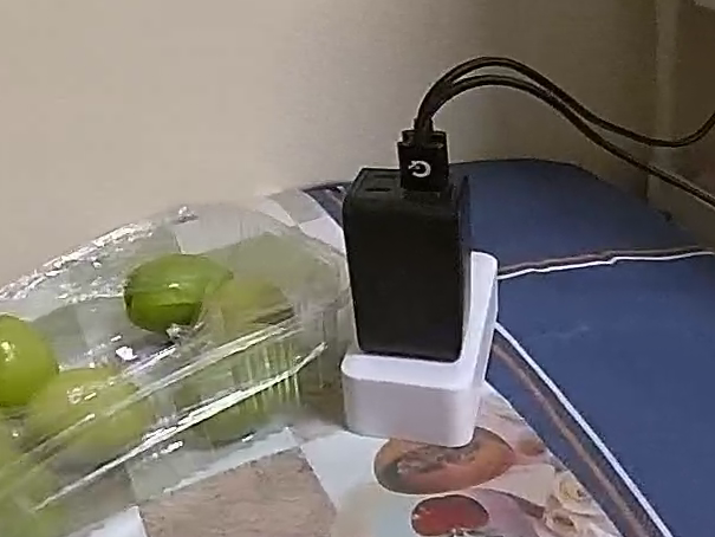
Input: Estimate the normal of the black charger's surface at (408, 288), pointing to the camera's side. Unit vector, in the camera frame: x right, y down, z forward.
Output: (-0.17, 0.48, -0.86)
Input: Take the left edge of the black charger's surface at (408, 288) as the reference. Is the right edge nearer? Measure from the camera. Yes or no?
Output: Yes.
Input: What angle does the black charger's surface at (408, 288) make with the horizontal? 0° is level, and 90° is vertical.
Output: 89°.
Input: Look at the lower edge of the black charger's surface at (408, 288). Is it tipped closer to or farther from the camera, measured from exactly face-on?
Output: Farther.
